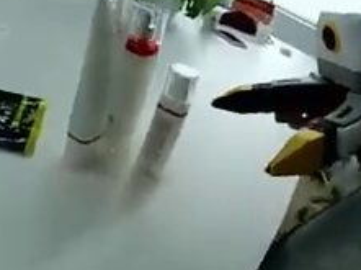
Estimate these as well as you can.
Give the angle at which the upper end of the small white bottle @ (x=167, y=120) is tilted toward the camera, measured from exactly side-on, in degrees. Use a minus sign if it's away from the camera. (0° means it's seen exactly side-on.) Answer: 24
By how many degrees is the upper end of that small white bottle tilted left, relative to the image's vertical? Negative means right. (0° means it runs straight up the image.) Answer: -21
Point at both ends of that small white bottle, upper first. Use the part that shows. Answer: (x=187, y=65) and (x=145, y=175)
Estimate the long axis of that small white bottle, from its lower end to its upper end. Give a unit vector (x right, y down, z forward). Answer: x=0.36, y=-0.83, z=-0.42
